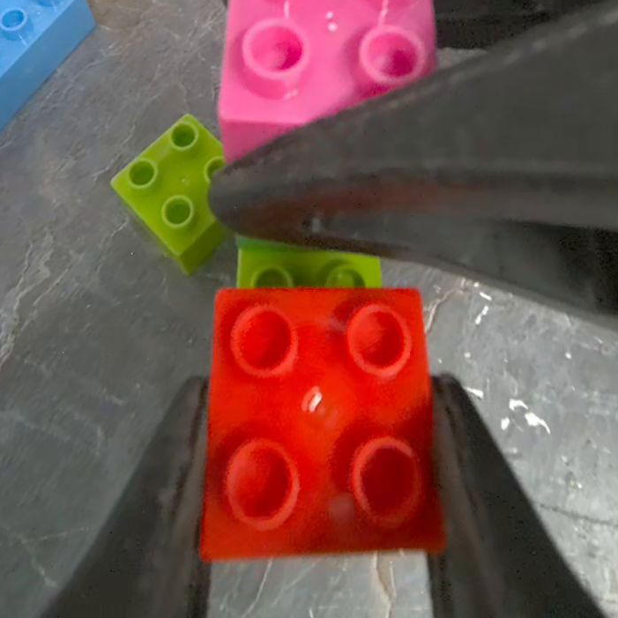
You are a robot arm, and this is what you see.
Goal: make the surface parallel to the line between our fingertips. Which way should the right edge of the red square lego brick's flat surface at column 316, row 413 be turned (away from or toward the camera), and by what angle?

turn it toward the camera by 4°

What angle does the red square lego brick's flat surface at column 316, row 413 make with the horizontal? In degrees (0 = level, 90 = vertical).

4°

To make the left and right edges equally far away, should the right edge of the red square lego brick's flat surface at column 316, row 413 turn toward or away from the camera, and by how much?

turn it toward the camera by 4°

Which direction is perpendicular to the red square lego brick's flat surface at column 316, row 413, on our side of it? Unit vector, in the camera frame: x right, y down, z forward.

x=0.05, y=-0.14, z=-0.99

